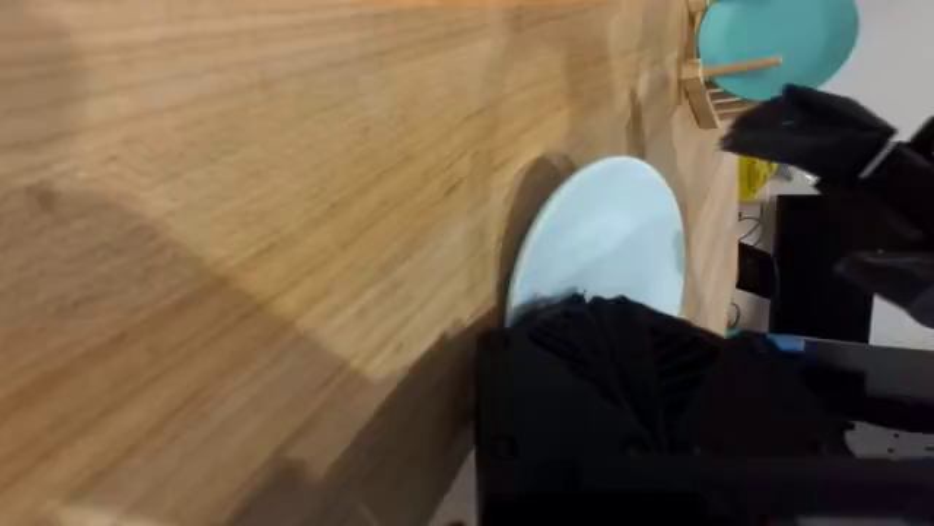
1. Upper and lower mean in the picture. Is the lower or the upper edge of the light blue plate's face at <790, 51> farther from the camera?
Upper.
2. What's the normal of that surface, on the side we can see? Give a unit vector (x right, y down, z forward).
[-0.41, -0.15, -0.90]
